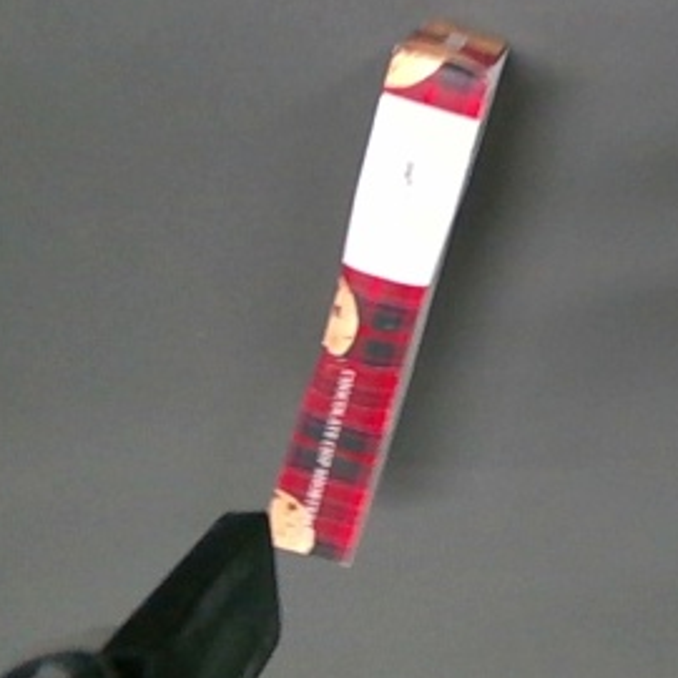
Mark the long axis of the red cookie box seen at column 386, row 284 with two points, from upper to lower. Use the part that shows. column 460, row 30 and column 308, row 557
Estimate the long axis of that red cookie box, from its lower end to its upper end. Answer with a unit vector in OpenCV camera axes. [0.24, -0.91, -0.33]
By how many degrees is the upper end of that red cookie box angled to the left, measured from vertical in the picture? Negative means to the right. -16
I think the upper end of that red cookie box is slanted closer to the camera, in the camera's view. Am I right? yes
